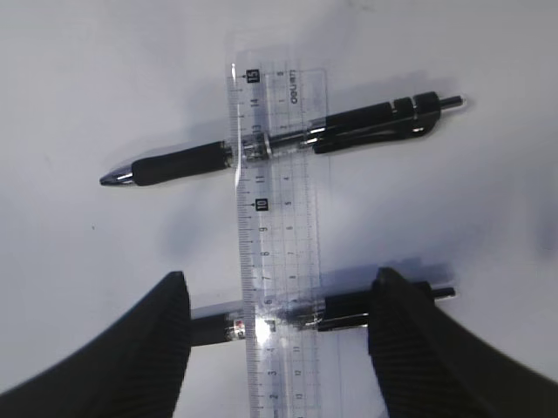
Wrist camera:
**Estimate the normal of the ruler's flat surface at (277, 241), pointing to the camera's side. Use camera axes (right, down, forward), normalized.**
x=-0.11, y=0.15, z=-0.98

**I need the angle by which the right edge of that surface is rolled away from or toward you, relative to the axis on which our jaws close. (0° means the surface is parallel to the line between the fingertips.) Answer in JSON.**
{"direction": "toward", "degrees": 8}

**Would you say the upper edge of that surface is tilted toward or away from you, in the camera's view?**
Toward.

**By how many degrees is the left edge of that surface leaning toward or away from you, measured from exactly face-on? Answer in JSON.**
{"direction": "away", "degrees": 7}

